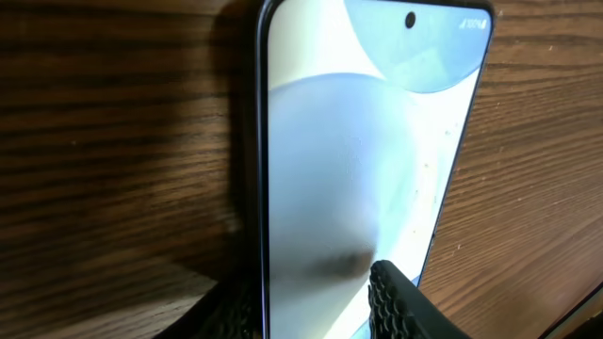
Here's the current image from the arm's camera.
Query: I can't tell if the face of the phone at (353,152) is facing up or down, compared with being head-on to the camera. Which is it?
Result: down
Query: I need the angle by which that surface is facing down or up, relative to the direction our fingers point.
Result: 0°
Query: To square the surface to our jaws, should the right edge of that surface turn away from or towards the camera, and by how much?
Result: turn it 26° towards the camera
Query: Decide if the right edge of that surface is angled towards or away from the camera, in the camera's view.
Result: away from the camera
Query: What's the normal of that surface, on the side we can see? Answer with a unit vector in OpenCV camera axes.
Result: (0.43, 0.40, -0.81)
